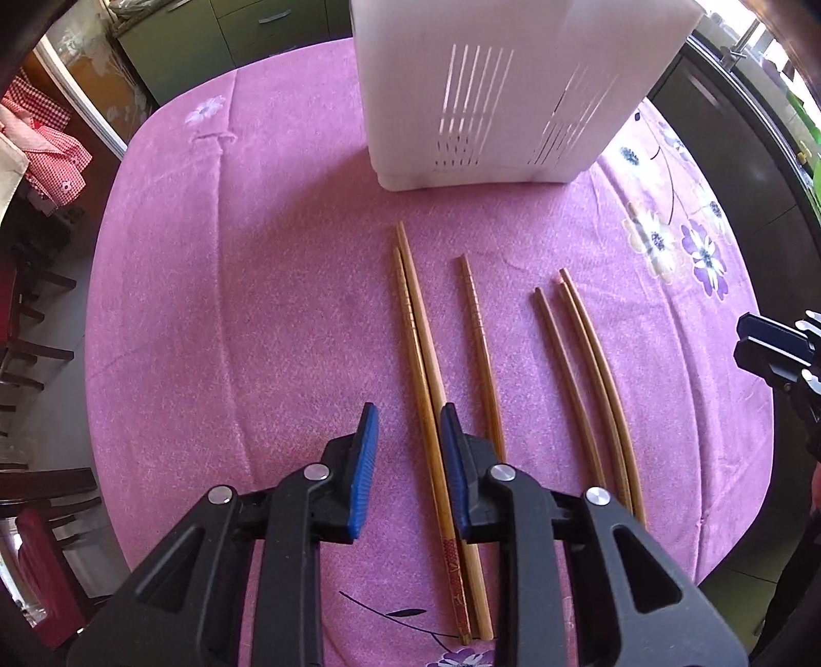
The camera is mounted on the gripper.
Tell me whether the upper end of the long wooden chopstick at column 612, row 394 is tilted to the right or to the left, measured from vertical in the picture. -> to the left
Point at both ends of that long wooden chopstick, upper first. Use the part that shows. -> column 562, row 268 and column 640, row 526
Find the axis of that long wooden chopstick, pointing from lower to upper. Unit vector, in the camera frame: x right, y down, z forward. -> [-0.34, -0.92, 0.19]
